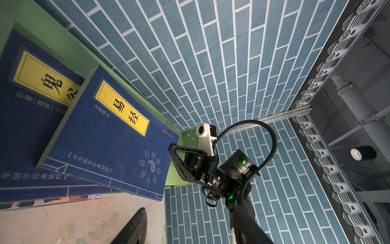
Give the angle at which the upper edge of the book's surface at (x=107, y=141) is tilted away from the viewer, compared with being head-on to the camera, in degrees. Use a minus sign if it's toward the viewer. 7
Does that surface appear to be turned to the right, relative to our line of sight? Yes
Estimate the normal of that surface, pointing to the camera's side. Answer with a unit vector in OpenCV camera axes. x=0.92, y=-0.16, z=-0.36
